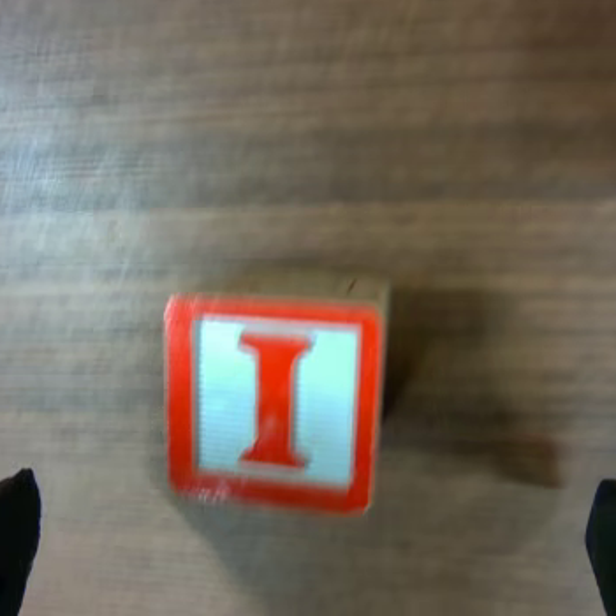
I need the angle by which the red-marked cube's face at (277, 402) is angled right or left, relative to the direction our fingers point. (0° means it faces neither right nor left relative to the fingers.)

8° left

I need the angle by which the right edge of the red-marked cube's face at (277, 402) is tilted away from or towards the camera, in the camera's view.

12° towards

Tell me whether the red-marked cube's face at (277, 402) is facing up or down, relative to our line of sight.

Down

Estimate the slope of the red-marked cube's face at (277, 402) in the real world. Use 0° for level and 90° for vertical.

1°

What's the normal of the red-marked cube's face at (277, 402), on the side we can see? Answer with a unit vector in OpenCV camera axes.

(-0.15, 0.20, -0.97)

